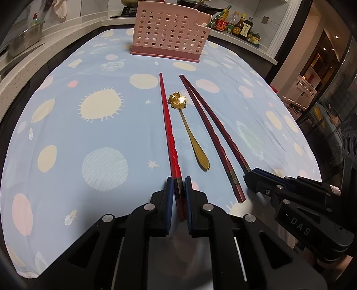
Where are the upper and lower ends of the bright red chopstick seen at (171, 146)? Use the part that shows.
(160, 72) and (184, 220)
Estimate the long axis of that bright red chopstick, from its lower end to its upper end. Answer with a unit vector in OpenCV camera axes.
x=-0.16, y=-0.83, z=0.53
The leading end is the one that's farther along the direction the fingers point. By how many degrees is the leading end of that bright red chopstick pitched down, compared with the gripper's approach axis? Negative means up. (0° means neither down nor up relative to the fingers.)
-42
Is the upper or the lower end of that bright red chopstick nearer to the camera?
the lower end
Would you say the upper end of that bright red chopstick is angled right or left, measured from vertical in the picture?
left
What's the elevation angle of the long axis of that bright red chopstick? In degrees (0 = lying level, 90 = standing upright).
1 degree
